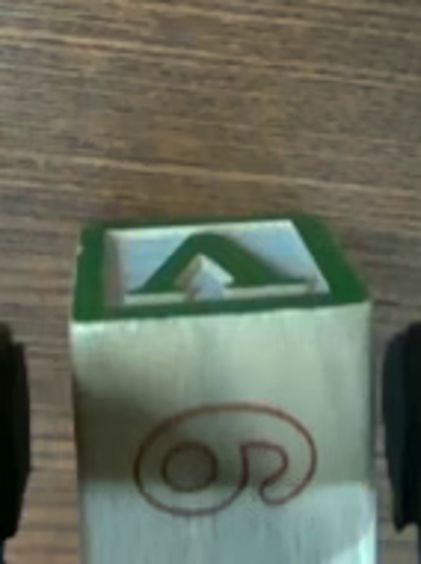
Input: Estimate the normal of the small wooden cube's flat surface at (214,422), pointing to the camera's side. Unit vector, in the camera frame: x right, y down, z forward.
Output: [0.07, 0.31, -0.95]
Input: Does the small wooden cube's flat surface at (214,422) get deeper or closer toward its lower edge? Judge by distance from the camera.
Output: Deeper.
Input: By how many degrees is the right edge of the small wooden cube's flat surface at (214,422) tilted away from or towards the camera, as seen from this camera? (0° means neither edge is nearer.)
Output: 5 degrees away.
